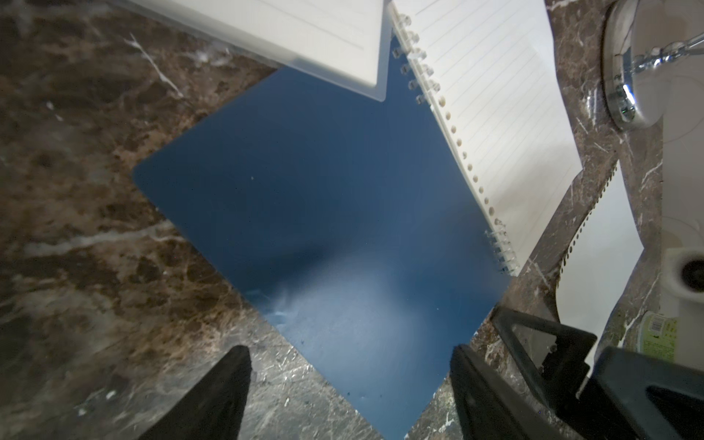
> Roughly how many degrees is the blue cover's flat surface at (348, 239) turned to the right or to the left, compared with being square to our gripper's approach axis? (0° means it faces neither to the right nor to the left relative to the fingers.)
to the right by 28°
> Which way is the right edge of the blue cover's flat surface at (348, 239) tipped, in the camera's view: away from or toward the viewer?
away from the viewer
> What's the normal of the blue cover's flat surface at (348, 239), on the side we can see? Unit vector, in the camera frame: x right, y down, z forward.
[0.45, 0.06, -0.89]
